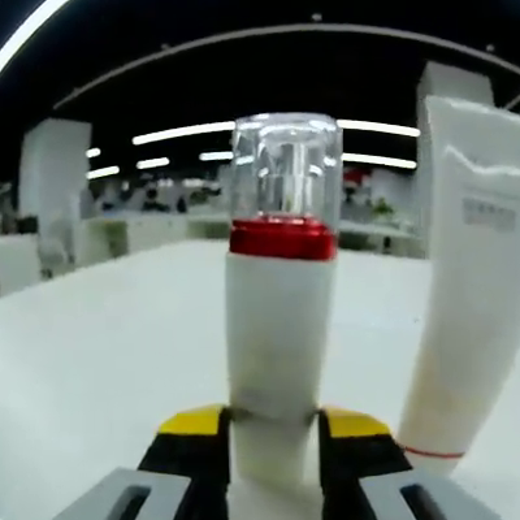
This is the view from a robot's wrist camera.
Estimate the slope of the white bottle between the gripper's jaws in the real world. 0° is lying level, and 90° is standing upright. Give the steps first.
Ends: upper (280, 113); lower (272, 482)
Axis, lower to upper (right, down, forward): x=0.01, y=-0.99, z=-0.13
Up: x=0.02, y=-0.98, z=-0.20
Result: 86 degrees.

